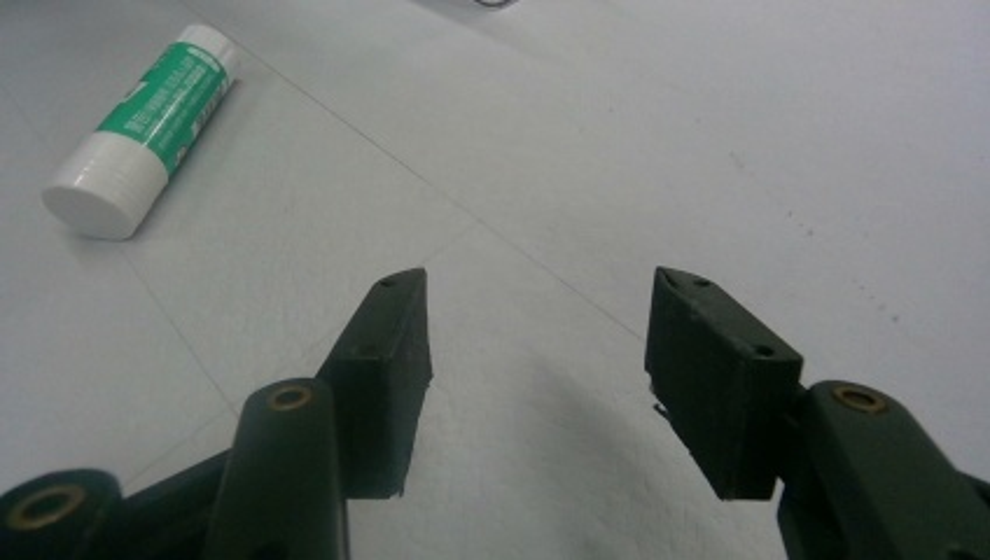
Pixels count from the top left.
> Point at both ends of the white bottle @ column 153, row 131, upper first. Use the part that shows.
column 225, row 37 and column 76, row 230
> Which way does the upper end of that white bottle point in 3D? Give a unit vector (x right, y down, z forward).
[0.10, -0.81, 0.58]
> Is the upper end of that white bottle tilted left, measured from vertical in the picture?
No.
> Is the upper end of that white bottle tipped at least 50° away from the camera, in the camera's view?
No.
